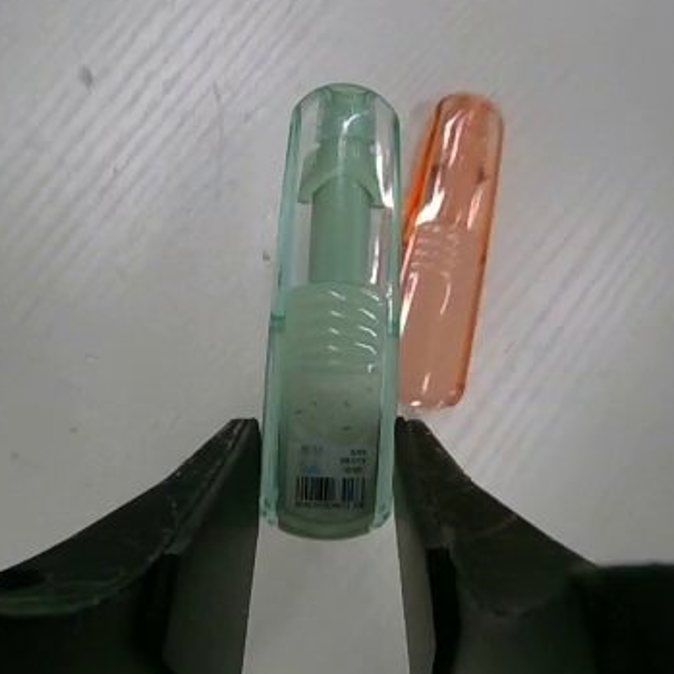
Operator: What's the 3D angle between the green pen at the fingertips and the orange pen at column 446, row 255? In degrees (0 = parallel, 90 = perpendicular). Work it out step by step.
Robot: Ends: upper column 344, row 85; lower column 326, row 538
Axis, lower to upper (right, down, forward): x=0.04, y=-1.00, z=0.08
Other ends: upper column 461, row 94; lower column 432, row 408
Other axis, lower to upper: x=0.09, y=-1.00, z=0.02
Result: 5°.
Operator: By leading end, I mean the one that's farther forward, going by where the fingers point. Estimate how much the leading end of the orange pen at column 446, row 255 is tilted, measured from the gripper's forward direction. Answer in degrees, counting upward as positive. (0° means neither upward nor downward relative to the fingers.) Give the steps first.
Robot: Ends: upper column 461, row 94; lower column 432, row 408
Axis, lower to upper (right, down, forward): x=0.09, y=-1.00, z=0.02
Fingers: x=0.01, y=-0.76, z=0.65
Result: 39
